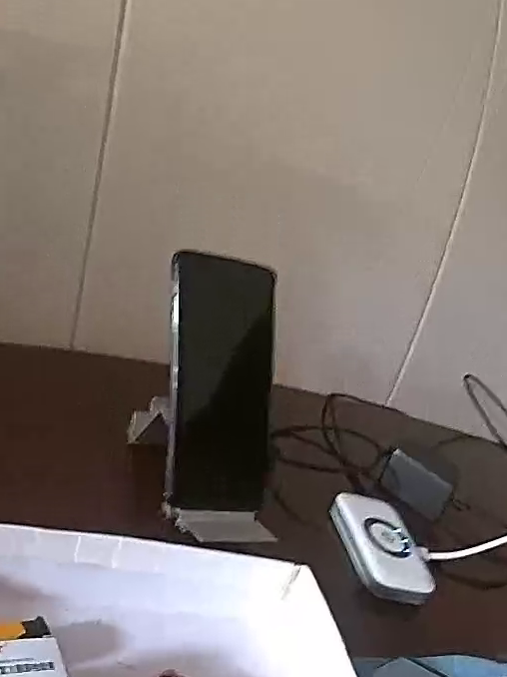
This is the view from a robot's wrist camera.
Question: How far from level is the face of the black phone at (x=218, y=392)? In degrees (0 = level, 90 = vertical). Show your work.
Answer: Normal (right, down, forward): (0.54, -0.05, -0.84)
Up: (0.31, -0.90, -0.29)
Result: 63 degrees

